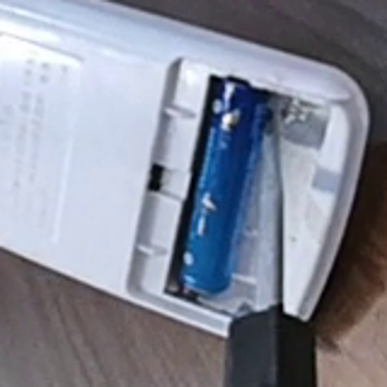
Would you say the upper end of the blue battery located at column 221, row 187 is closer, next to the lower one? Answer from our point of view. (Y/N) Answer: Y
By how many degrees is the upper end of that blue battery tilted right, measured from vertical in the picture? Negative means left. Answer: 11
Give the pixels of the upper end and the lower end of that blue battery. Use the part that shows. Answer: column 242, row 81 and column 201, row 294
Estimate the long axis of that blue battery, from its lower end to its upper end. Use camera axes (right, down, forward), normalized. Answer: x=0.16, y=-0.91, z=-0.37
